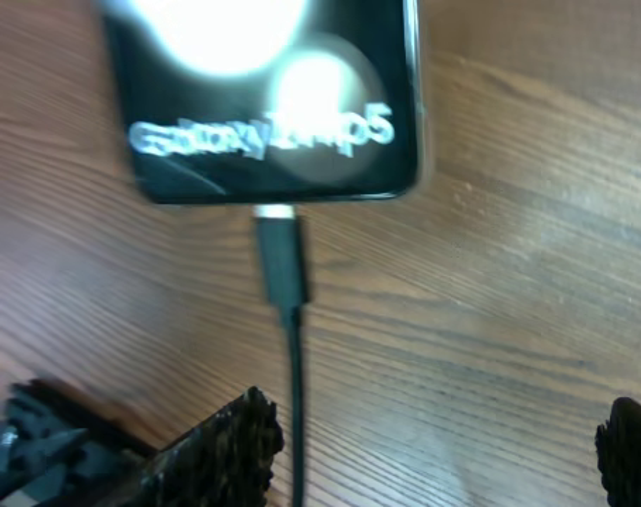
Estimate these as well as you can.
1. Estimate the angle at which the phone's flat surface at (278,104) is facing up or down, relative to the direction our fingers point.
Up by 14°
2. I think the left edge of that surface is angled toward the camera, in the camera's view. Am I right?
No
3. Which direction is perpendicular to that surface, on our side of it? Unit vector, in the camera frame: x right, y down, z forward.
x=-0.41, y=0.18, z=-0.89
